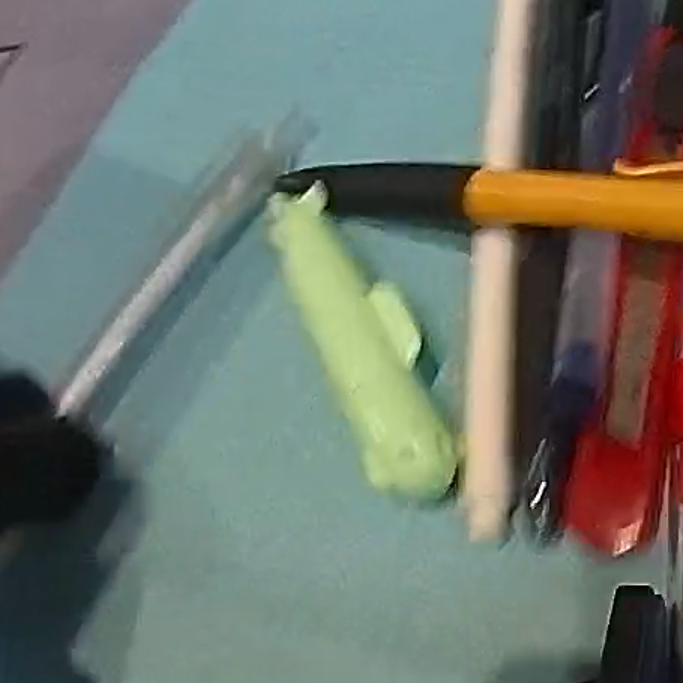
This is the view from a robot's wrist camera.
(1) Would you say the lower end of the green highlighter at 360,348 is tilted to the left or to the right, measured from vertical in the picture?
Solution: Right
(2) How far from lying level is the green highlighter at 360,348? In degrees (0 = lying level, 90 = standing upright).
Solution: 0°
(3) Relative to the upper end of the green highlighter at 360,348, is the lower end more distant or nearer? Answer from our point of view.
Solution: Nearer
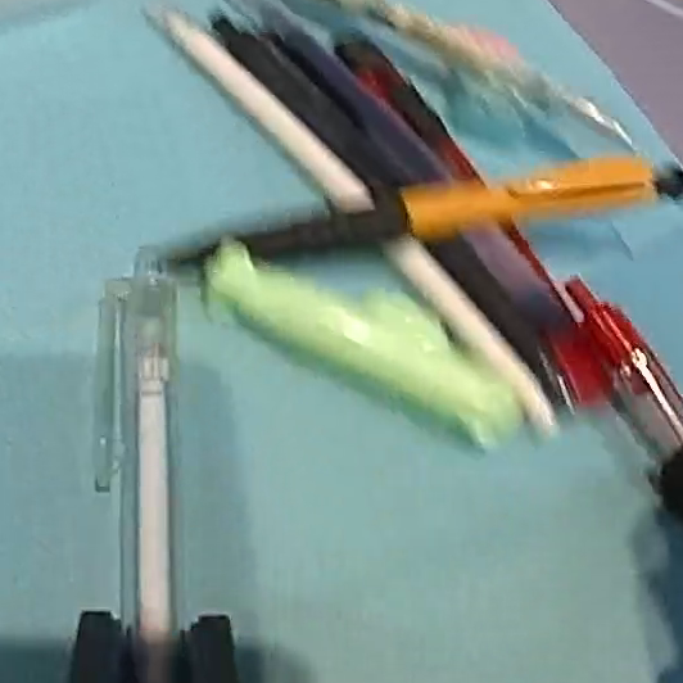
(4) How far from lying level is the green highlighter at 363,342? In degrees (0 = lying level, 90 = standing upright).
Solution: 0°
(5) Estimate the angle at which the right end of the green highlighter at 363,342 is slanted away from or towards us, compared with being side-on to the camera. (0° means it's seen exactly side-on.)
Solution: Away by 6°
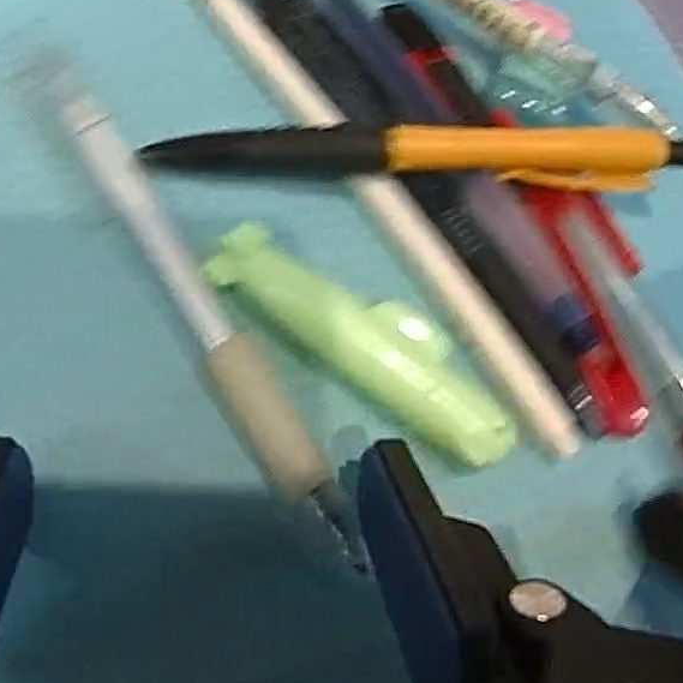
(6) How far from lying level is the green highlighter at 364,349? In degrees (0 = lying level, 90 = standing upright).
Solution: 1°
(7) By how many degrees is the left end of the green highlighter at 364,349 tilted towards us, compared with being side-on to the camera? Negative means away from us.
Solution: 0
